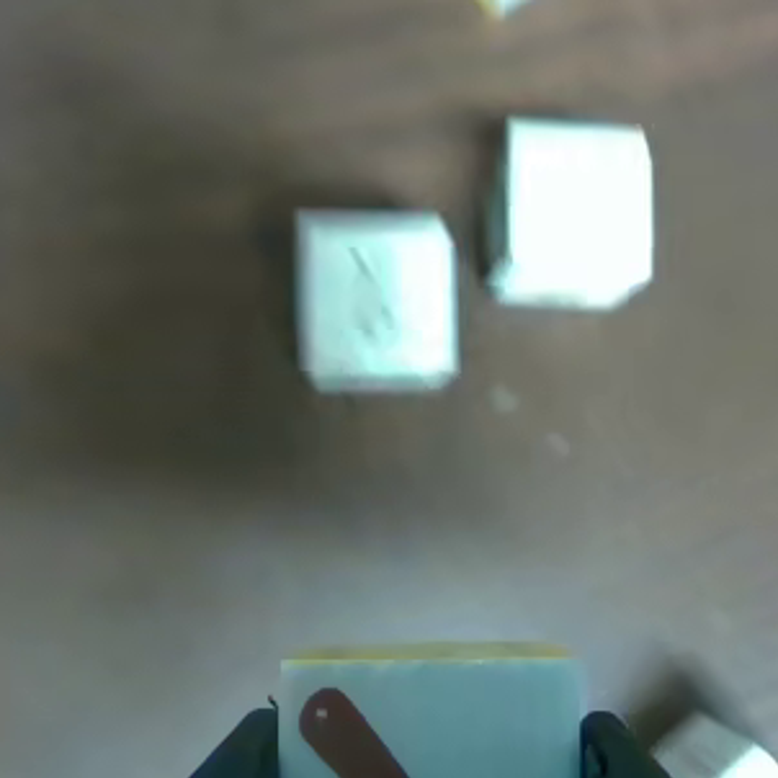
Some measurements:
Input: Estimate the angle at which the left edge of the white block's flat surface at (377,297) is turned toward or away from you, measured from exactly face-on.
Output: Toward by 1°
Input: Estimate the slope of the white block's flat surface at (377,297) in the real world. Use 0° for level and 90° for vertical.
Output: 3°
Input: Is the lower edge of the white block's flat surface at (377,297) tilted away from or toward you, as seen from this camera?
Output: Toward
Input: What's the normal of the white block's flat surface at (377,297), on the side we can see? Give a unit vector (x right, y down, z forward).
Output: (0.03, -0.14, -0.99)
